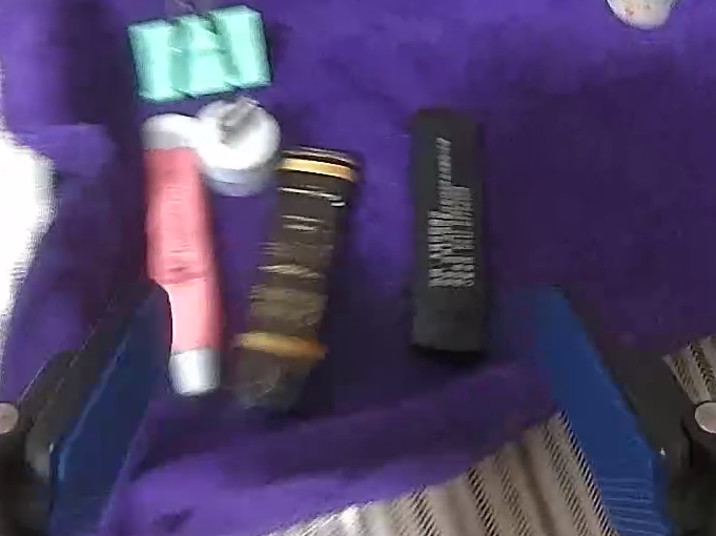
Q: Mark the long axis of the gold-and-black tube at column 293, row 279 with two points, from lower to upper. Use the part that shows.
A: column 268, row 411 and column 319, row 147
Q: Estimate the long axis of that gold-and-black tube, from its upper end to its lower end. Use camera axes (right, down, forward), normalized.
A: (-0.14, 0.93, -0.35)
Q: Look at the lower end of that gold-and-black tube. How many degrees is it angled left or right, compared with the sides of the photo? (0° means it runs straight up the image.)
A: 11 degrees left
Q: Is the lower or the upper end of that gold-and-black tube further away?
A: the upper end
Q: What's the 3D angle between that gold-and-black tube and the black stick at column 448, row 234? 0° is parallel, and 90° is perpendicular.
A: 5 degrees
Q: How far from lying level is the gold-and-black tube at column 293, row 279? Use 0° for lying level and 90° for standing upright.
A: 1 degree
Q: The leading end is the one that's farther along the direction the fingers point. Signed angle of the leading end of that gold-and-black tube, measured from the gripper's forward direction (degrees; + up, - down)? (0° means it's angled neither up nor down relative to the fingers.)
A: 41
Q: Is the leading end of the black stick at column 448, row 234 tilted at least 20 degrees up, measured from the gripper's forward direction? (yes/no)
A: yes
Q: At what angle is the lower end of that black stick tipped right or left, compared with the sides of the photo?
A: 1 degree right
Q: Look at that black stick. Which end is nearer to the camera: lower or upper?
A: the lower end
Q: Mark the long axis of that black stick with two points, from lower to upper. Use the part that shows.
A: column 449, row 358 and column 445, row 109
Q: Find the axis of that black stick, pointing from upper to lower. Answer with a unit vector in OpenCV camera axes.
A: (-0.05, 0.94, -0.35)
